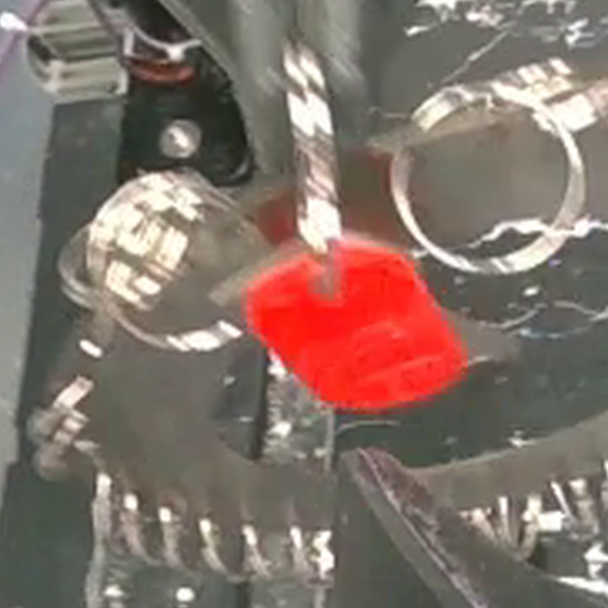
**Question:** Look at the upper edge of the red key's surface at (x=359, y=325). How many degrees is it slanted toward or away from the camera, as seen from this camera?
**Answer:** toward by 54 deg

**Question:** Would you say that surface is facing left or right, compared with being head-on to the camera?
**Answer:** right

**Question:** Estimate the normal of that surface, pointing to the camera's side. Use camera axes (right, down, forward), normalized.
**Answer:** x=0.07, y=0.80, z=-0.60

